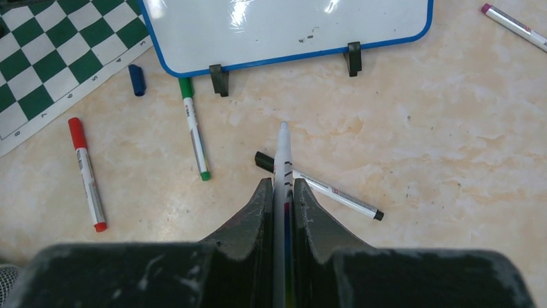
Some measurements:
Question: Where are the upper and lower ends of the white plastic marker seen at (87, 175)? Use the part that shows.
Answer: (73, 117) and (101, 231)

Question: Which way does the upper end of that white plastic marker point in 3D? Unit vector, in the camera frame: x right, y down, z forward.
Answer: [-0.42, -0.85, 0.32]

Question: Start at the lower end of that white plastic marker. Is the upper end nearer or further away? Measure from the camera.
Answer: Further away

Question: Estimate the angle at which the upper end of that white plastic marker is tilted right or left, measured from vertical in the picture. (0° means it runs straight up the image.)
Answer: 14° left

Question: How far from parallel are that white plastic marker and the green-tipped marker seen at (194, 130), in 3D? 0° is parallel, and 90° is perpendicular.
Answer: 8°

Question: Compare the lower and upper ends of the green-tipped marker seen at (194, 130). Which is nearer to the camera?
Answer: Lower

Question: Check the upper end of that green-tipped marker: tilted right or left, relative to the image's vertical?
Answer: Left

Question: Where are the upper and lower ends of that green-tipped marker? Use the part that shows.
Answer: (183, 78) and (205, 180)

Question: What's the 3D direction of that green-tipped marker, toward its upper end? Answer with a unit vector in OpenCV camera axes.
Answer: [-0.28, -0.91, 0.31]

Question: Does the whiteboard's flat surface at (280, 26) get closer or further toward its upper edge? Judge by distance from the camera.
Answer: Closer

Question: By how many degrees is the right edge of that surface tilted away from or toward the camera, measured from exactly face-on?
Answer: 1° toward

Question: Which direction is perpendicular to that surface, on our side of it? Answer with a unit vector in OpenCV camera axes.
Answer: [-0.03, 0.53, -0.85]

